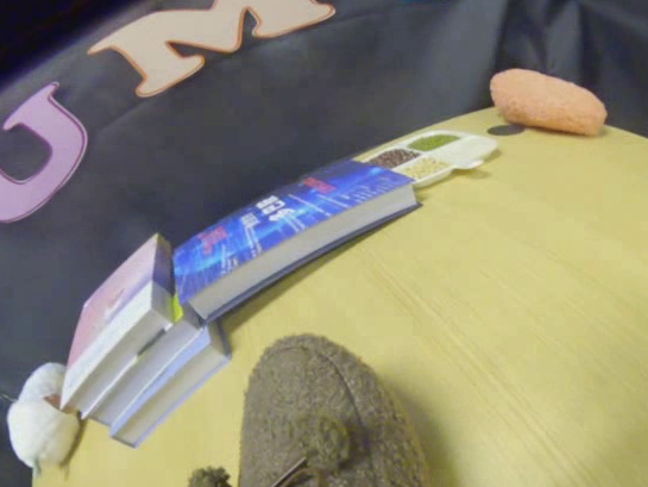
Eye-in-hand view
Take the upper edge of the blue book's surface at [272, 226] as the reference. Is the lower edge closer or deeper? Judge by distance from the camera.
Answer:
Closer
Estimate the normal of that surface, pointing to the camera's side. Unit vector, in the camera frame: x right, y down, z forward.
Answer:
x=-0.36, y=-0.81, z=-0.47
